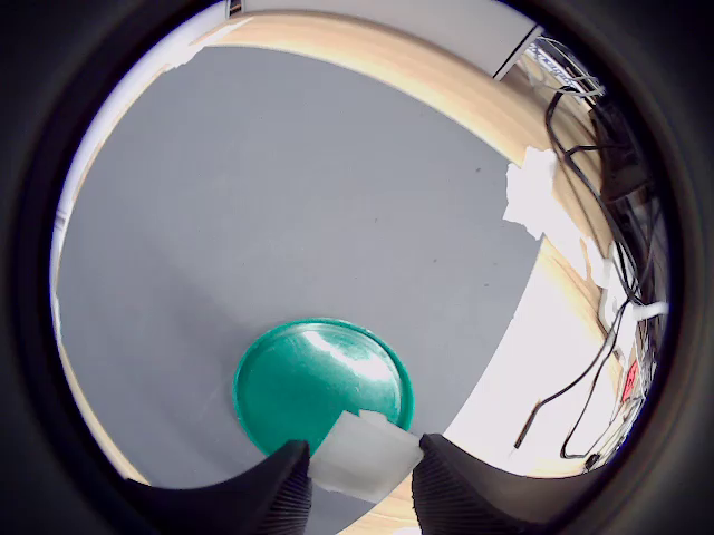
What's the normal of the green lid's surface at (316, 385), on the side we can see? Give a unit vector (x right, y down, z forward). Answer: [0.09, -0.14, -0.99]
